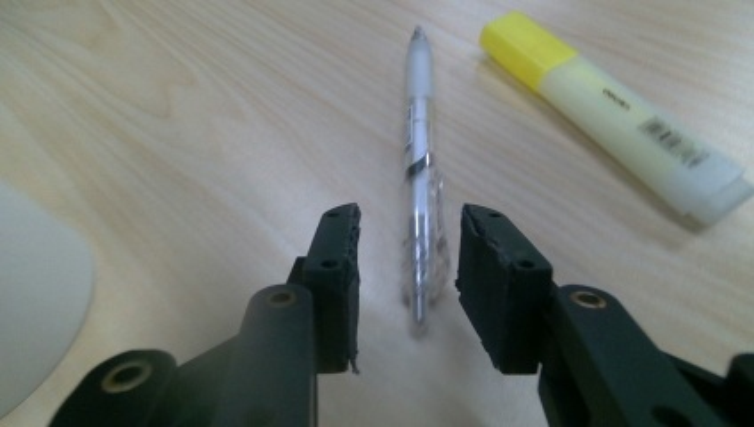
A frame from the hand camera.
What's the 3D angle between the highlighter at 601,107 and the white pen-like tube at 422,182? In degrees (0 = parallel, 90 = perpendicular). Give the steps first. Ends: left 490,19; right 731,209
Axis, right to left (right, down, forward): (-0.51, -0.73, 0.45)
Other ends: upper 418,27; lower 426,330
Other axis, lower to upper: (0.04, -0.87, 0.50)
Result: 33°
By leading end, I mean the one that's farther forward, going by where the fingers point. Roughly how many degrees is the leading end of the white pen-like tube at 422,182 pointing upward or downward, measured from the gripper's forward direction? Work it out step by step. Ends: upper 418,27; lower 426,330
Axis, lower to upper (right, down, forward): (0.04, -0.87, 0.50)
Fingers: (-0.01, -0.30, 0.96)
Result: up by 43°
